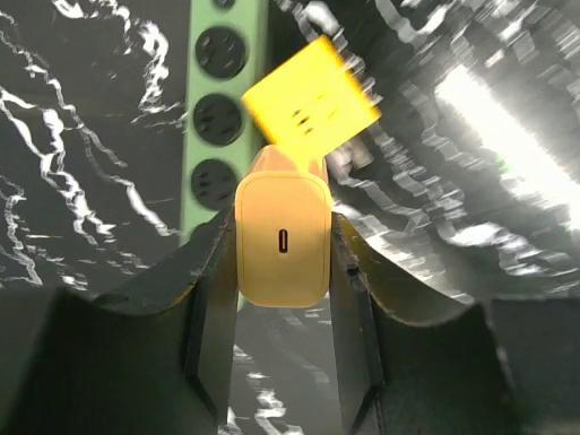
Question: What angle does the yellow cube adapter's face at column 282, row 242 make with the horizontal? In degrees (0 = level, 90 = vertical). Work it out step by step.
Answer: Normal (right, down, forward): (-0.04, 0.41, -0.91)
Up: (-0.16, 0.22, -0.96)
Result: 13 degrees.

